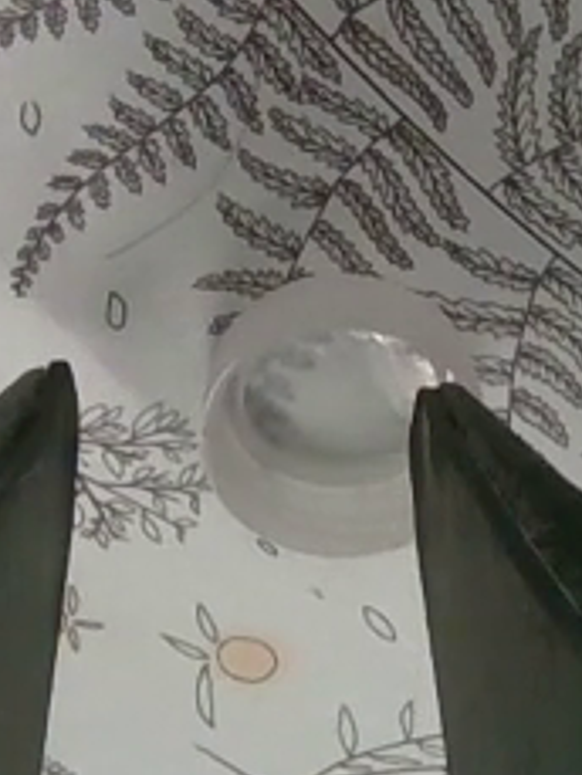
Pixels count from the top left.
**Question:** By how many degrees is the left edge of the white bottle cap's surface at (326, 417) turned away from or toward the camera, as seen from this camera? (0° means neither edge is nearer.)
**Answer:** 0°

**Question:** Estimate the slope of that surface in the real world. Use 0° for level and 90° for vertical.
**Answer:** 1°

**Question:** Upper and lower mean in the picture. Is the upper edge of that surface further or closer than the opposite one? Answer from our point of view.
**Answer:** closer

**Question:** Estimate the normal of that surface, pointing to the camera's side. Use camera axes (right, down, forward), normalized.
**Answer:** (-0.03, 0.54, -0.84)

